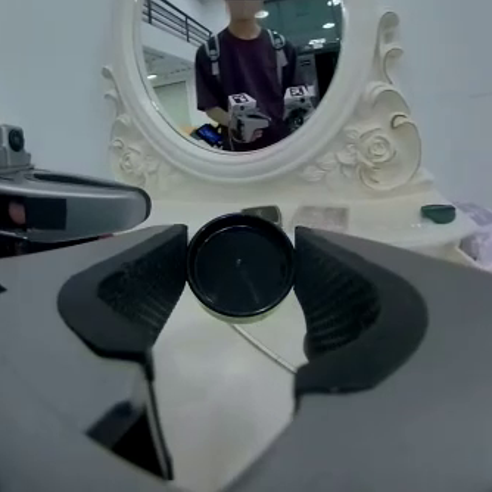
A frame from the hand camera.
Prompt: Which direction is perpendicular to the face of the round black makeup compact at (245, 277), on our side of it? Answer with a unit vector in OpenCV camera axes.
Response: x=-0.04, y=0.10, z=-0.99

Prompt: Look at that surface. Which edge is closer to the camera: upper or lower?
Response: Upper.

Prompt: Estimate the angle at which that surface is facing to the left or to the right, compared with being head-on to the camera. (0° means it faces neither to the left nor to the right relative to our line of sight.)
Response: 3° left.

